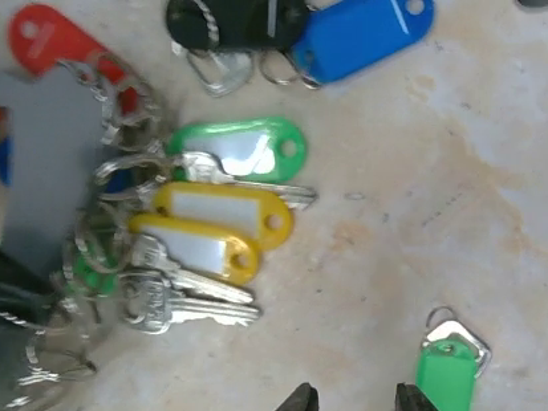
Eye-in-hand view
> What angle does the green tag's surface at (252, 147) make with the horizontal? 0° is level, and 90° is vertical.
1°
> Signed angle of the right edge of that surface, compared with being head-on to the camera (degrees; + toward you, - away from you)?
14
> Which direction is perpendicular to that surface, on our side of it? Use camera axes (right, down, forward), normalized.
x=-0.21, y=-0.01, z=-0.98
